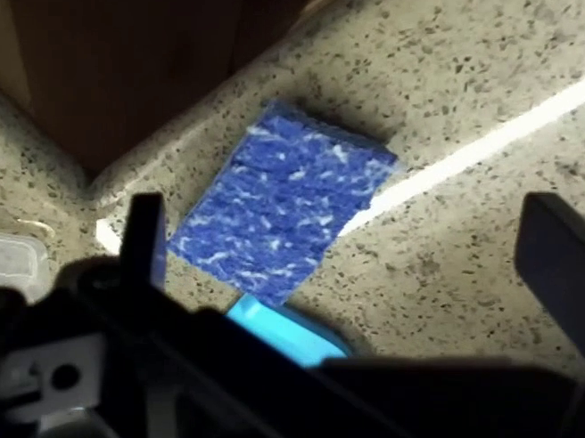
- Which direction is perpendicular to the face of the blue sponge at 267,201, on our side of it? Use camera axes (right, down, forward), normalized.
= (-0.01, 0.66, -0.75)
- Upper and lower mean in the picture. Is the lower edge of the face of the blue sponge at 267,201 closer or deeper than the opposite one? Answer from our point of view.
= deeper
